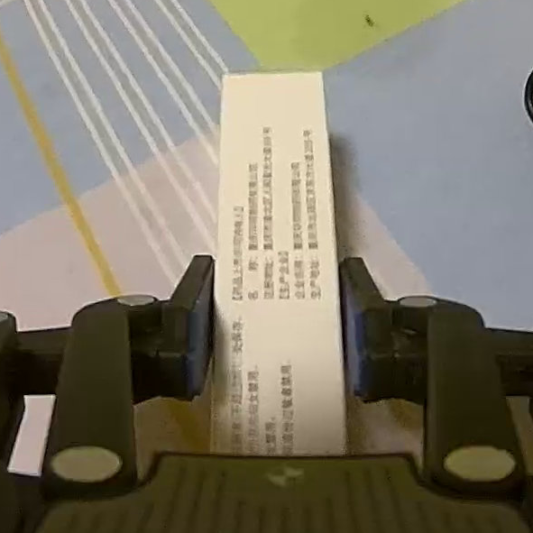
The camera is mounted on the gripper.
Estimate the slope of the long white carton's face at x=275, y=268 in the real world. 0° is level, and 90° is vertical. 7 deg
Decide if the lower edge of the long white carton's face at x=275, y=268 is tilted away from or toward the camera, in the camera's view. Toward
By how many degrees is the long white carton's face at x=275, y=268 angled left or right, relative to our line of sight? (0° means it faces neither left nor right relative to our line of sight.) 2 deg left
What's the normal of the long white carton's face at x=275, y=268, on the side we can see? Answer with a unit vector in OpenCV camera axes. (-0.04, -0.48, -0.88)
